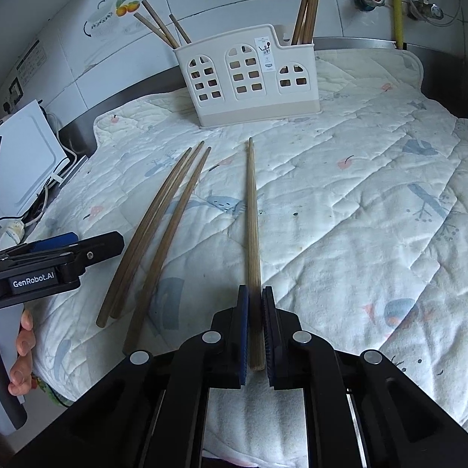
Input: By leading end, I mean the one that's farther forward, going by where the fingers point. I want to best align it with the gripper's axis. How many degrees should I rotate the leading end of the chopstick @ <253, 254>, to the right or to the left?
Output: Turn it 1° to the right.
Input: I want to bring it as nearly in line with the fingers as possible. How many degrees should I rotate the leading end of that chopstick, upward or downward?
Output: Turn it 32° downward.
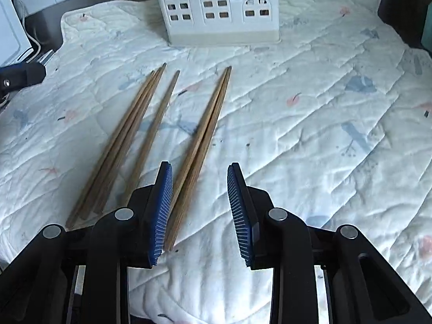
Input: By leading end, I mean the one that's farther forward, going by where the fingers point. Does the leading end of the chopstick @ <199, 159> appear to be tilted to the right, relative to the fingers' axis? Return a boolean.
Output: True
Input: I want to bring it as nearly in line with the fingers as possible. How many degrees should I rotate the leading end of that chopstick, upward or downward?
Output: Turn it 29° downward.
